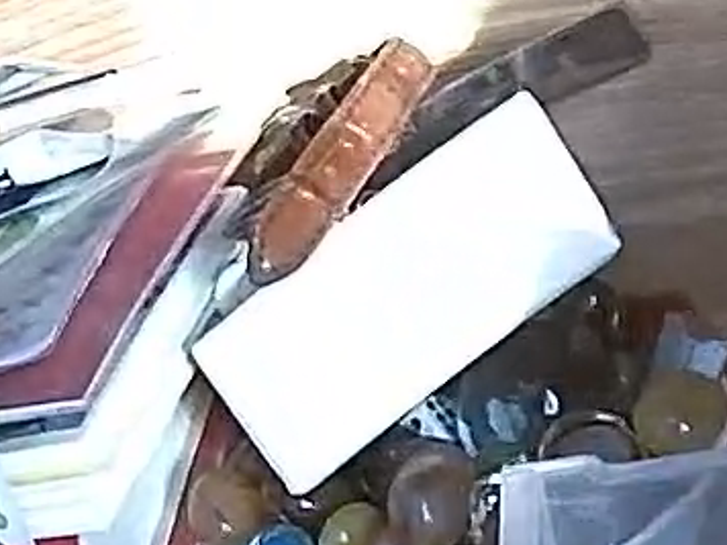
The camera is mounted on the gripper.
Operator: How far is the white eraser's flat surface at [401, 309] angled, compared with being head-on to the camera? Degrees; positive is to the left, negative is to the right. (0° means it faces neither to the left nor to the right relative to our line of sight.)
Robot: 3
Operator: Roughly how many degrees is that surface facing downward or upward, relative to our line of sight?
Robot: 13 deg down
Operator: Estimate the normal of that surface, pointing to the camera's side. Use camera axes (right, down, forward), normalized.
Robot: x=-0.08, y=0.19, z=-0.98
